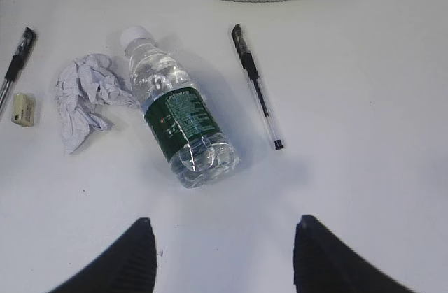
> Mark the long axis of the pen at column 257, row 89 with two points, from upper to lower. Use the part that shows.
column 234, row 25 and column 279, row 149
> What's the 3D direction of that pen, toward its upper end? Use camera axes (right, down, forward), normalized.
[-0.31, -0.93, 0.21]
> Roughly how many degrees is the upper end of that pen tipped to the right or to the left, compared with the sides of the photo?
Left by 20 degrees.
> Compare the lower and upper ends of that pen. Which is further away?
Upper.
